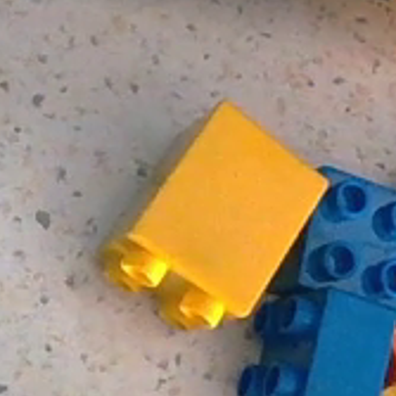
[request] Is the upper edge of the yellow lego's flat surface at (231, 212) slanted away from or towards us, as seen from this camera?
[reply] away
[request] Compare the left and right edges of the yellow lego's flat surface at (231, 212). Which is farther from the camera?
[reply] right
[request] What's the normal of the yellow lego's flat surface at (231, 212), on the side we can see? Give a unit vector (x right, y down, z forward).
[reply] (0.31, -0.19, -0.93)
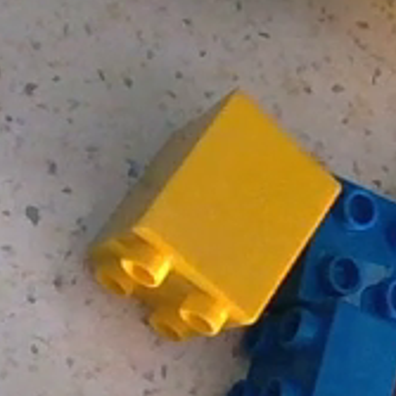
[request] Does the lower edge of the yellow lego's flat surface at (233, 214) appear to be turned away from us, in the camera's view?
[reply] no
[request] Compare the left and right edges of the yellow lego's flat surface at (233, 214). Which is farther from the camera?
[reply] right
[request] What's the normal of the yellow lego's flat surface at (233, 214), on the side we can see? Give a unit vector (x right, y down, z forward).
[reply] (0.42, -0.25, -0.87)
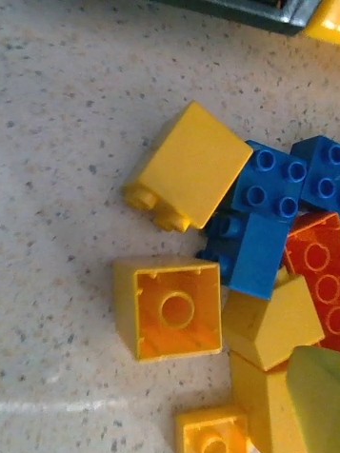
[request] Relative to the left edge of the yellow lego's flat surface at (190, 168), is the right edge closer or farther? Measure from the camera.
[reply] farther
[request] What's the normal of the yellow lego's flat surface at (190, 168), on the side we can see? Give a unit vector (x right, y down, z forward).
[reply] (0.30, 0.00, -0.95)
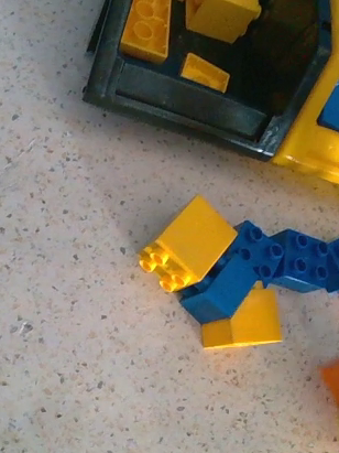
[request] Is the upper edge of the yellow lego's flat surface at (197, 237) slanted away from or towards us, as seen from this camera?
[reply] away
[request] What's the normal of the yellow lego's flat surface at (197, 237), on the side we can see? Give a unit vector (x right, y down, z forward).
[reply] (0.39, -0.33, -0.86)
